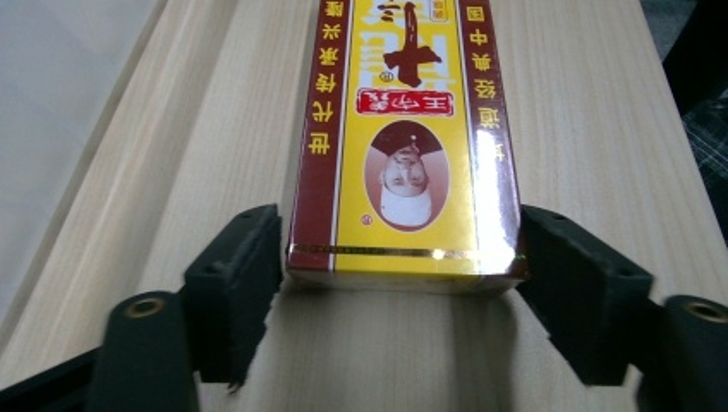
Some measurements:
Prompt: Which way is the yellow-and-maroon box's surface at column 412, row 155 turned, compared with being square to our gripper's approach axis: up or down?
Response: Up.

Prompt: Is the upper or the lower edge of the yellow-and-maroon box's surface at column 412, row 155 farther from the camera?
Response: The upper edge.

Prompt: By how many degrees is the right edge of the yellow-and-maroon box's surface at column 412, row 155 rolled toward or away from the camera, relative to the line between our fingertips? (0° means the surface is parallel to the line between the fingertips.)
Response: 0°.

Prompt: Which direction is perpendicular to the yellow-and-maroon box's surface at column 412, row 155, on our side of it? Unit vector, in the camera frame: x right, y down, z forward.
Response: [0.00, -0.40, -0.92]

